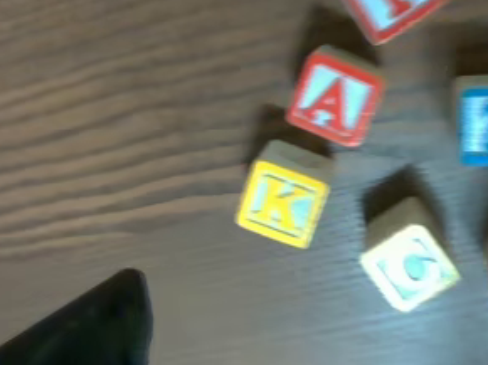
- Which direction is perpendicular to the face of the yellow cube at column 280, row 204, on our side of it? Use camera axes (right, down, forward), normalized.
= [-0.26, 0.34, -0.90]
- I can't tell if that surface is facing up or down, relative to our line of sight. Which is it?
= Down
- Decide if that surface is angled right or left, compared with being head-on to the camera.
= Left
